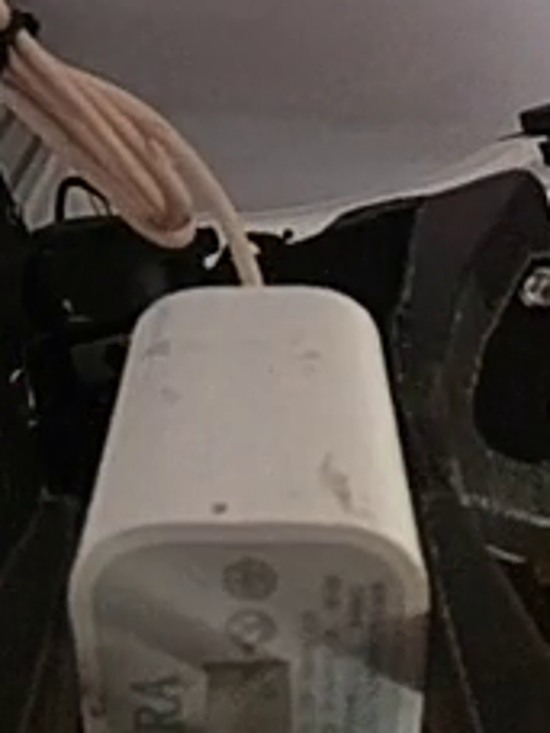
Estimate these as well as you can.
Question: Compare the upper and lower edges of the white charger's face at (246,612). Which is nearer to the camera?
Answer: Upper

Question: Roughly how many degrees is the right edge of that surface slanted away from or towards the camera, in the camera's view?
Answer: Away by 1 deg

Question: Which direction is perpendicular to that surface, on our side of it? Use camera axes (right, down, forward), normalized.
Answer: x=0.04, y=0.25, z=-0.97

